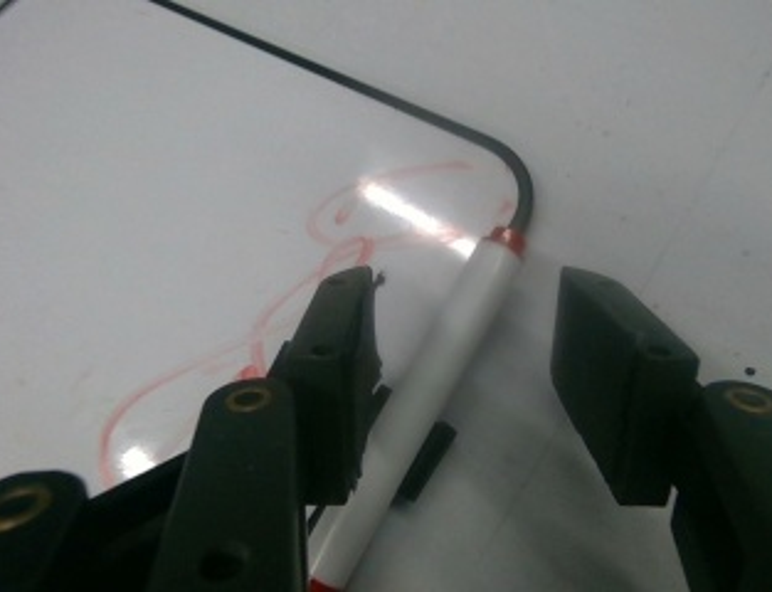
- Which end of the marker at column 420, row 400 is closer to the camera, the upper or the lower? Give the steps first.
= Ends: upper column 508, row 237; lower column 320, row 583
Axis, lower to upper (right, down, forward): x=0.50, y=-0.82, z=0.27
Result: Lower
